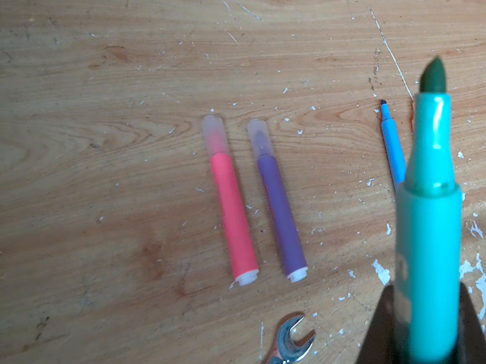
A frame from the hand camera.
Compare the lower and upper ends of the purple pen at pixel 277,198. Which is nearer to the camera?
the lower end
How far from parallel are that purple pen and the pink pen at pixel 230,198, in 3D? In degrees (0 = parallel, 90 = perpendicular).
1 deg
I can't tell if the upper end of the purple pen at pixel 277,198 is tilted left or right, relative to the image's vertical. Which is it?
left
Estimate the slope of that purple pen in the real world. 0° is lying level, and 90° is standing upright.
1 deg
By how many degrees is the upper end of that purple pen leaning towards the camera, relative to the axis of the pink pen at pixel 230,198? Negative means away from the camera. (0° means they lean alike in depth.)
0
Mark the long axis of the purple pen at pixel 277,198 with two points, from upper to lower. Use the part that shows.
255,118 and 299,280
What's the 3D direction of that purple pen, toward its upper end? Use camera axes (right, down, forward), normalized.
[-0.22, -0.89, 0.40]
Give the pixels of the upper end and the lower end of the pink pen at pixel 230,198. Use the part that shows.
211,115 and 250,283
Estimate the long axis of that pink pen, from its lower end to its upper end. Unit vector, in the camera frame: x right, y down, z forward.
[-0.24, -0.88, 0.41]
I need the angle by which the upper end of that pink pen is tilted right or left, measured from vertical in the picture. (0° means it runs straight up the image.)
left by 13 deg
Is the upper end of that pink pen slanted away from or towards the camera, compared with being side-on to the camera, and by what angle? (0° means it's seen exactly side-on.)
away from the camera by 23 deg
